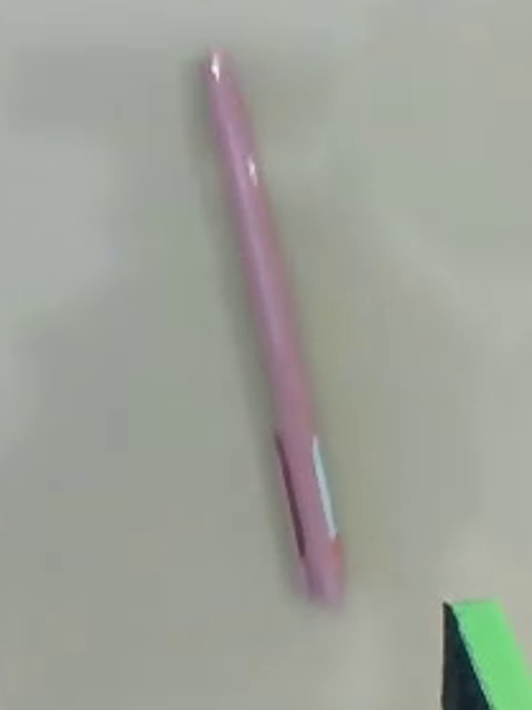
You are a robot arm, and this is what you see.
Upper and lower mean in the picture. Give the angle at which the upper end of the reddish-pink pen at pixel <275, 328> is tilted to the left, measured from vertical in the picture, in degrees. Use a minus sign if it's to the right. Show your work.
Ends: upper <214, 52>; lower <328, 605>
Result: 12
